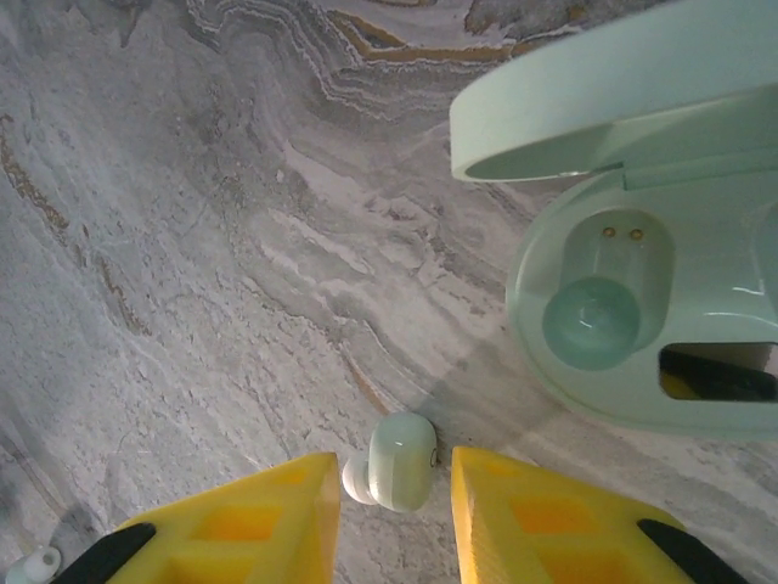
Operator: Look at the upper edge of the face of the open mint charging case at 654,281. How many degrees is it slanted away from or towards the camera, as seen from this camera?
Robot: towards by 3 degrees
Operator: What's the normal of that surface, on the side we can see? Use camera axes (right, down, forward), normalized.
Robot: x=-0.49, y=0.07, z=-0.87
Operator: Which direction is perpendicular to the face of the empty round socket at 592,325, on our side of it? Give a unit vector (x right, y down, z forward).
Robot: x=-0.48, y=0.07, z=-0.87
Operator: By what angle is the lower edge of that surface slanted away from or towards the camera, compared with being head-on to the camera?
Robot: away by 7 degrees
